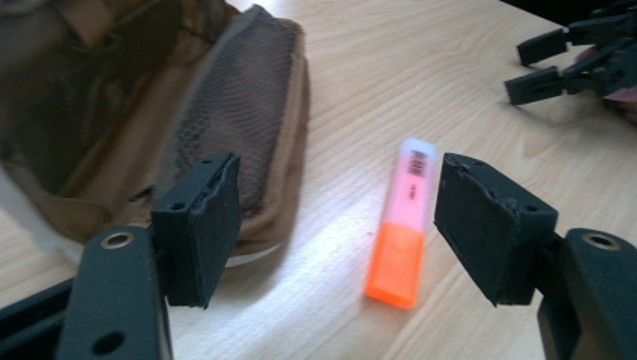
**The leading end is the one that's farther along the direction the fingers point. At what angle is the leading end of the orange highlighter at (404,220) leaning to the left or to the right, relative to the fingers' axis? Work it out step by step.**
Ends: upper (419,139); lower (389,304)
Axis, lower to upper (right, down, forward): x=0.31, y=-0.71, z=0.63
Fingers: x=0.00, y=-0.30, z=0.95
Result: to the right by 21 degrees

